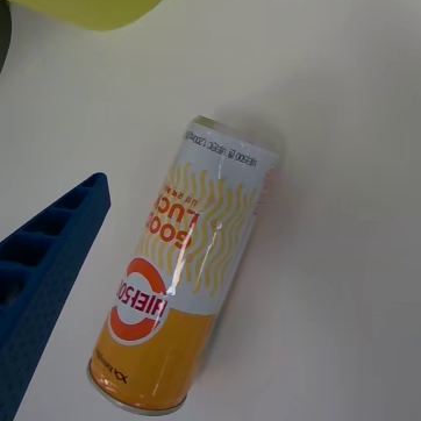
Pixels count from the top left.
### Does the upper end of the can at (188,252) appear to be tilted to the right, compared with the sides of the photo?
Yes

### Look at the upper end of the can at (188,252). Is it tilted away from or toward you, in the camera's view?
Toward me

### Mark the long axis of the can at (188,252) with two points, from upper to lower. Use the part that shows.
(236,129) and (128,409)

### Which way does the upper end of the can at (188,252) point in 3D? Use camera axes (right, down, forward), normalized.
x=0.35, y=-0.93, z=-0.14

